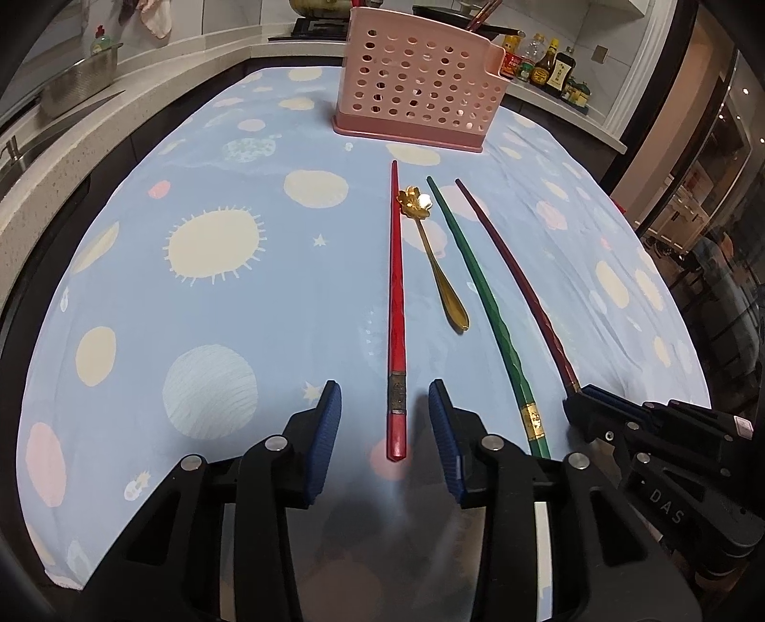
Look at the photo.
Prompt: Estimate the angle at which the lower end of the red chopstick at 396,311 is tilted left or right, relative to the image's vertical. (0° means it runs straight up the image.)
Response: Right by 1 deg.

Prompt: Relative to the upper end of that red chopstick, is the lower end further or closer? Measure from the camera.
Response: Closer.

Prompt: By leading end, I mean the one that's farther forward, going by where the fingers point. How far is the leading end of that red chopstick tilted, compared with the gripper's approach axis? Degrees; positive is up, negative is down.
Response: 41

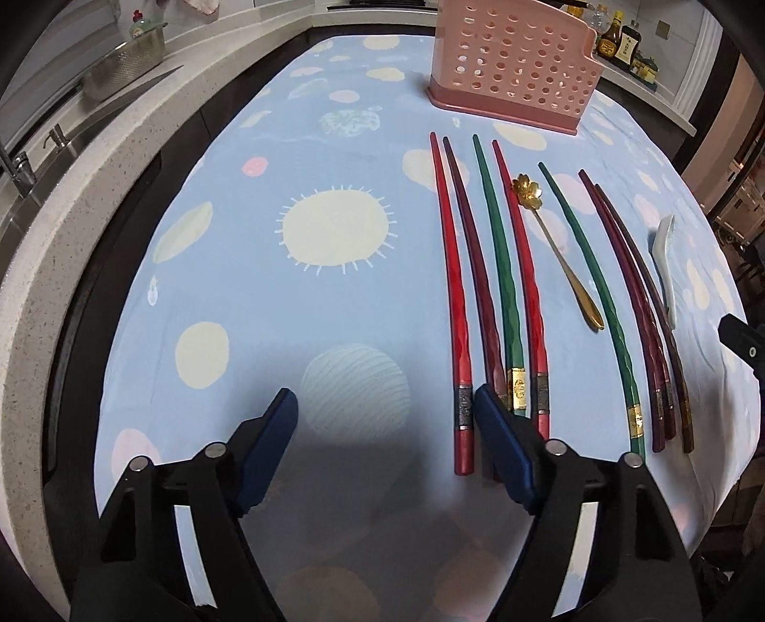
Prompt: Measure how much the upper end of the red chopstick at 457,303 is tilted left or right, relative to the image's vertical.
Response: Left by 5 deg.

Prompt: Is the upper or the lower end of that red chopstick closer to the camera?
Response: Lower.

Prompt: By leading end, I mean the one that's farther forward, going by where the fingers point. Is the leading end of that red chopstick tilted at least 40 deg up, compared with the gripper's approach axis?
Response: Yes.

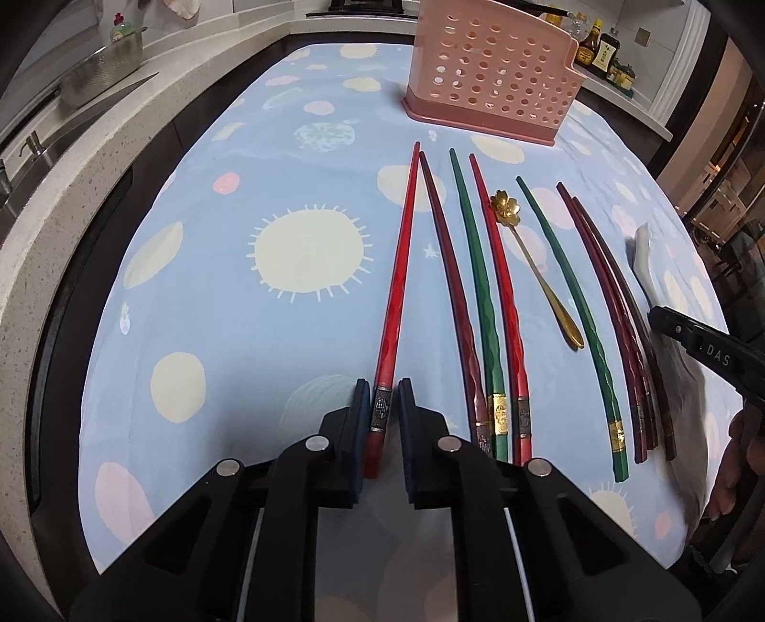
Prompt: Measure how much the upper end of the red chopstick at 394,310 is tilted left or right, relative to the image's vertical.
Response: Right by 8 deg.

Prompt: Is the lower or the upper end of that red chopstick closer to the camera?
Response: Lower.

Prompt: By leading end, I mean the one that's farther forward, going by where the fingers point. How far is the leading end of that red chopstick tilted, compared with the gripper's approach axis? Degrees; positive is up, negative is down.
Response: 46

